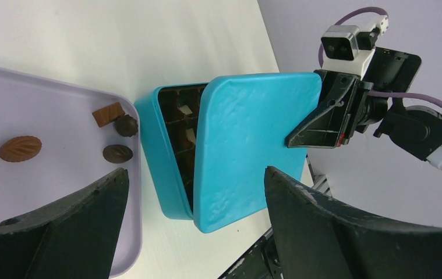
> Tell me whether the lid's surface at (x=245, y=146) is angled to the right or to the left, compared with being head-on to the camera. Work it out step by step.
Normal (right, down, forward): x=0.62, y=0.34, z=-0.71
Result: to the right
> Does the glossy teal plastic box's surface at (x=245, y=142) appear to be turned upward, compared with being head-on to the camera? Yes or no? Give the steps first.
Normal (right, down, forward): x=0.62, y=0.34, z=-0.71
Result: no
